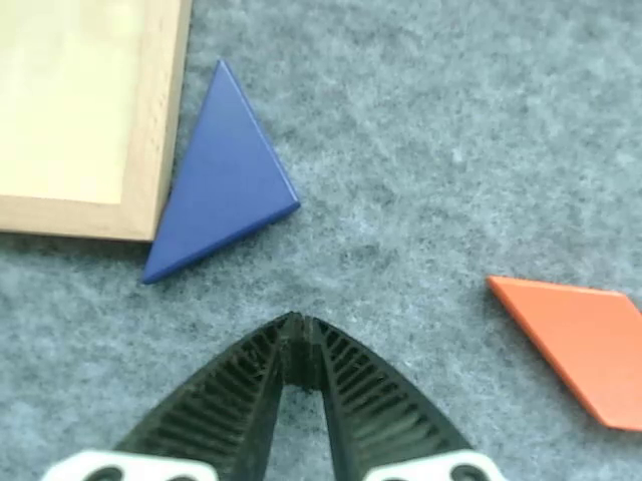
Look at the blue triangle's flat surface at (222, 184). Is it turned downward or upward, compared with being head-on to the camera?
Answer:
Up
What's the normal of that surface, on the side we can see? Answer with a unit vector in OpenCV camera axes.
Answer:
x=-0.03, y=-0.11, z=-0.99
